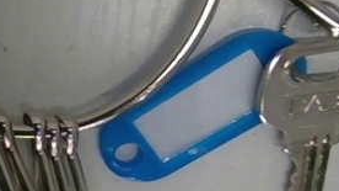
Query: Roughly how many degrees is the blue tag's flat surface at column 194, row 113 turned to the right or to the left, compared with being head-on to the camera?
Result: right by 17°
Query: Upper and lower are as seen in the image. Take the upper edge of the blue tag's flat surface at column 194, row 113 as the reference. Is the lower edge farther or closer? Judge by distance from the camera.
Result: farther
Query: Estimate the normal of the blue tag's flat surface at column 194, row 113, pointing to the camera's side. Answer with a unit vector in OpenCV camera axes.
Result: [0.24, 0.29, -0.93]
